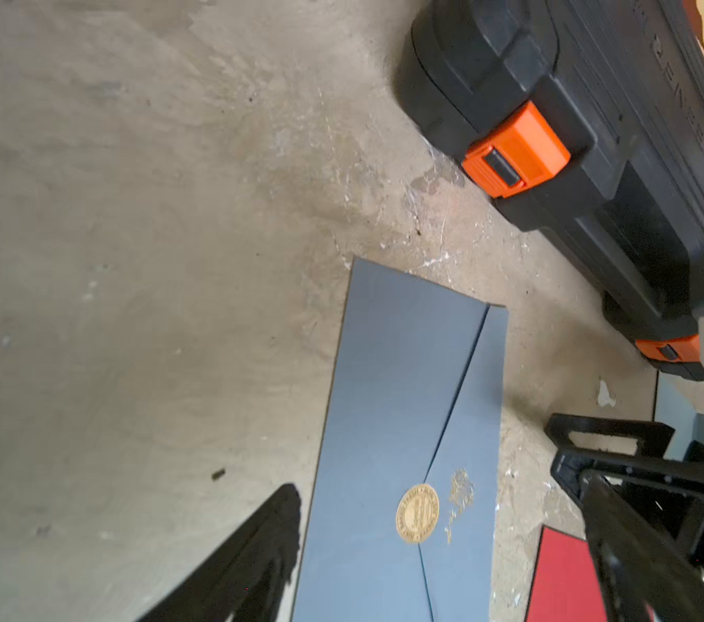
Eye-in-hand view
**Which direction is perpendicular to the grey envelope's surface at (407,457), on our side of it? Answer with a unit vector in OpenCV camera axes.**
[0.38, -0.12, -0.92]

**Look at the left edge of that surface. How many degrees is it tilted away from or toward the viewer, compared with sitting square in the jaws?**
37° toward.

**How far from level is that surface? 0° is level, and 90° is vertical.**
0°.

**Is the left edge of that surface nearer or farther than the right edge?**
Nearer.

